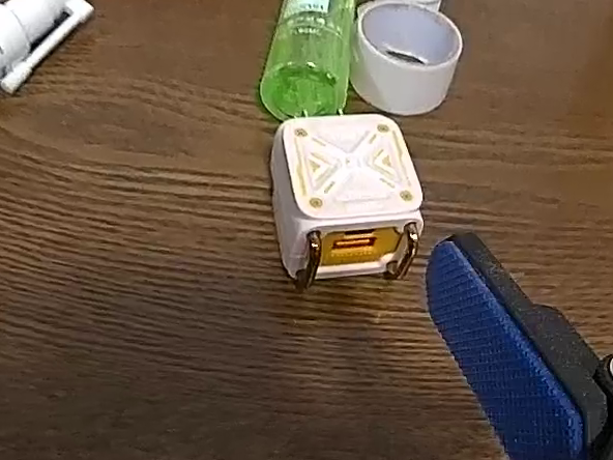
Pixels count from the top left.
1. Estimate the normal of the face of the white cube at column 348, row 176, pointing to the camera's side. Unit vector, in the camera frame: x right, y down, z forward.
[0.15, -0.56, -0.82]
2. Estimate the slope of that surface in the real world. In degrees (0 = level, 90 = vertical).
1 degree.
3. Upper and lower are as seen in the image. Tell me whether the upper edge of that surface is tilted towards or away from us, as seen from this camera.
Away.
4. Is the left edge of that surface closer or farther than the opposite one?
Closer.
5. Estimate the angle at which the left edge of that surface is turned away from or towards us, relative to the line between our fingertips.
1 degree away.
